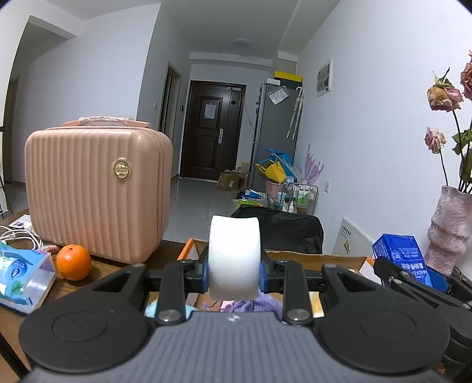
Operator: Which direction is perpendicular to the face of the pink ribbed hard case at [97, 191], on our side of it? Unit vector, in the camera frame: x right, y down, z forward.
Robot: [0.04, 0.24, -0.97]
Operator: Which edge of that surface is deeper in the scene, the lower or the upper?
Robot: the lower edge
